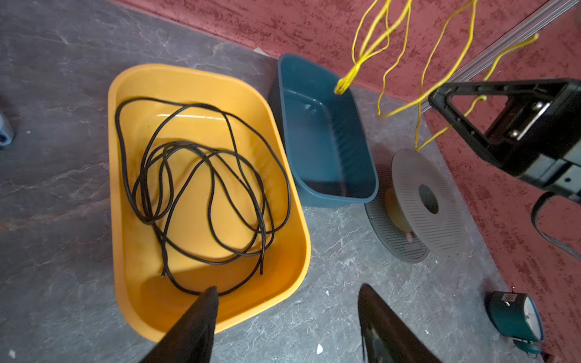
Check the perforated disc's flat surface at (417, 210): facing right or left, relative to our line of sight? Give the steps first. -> Normal (right, down, forward): (0.48, -0.40, -0.78)
Result: right
